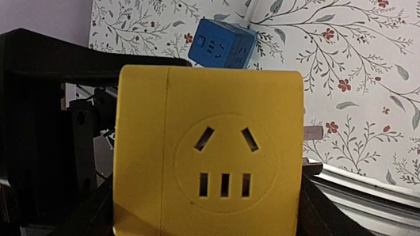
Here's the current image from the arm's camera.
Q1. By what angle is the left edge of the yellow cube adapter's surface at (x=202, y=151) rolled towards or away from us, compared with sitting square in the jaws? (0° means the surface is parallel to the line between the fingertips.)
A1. 2° towards us

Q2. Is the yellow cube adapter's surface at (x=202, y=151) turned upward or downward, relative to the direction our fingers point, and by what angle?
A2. 40° upward

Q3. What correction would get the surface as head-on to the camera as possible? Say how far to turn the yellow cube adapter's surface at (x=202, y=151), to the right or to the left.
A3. turn it 1° to the left

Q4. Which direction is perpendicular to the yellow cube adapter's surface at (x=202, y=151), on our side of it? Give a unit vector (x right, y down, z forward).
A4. (0.05, 0.00, -1.00)

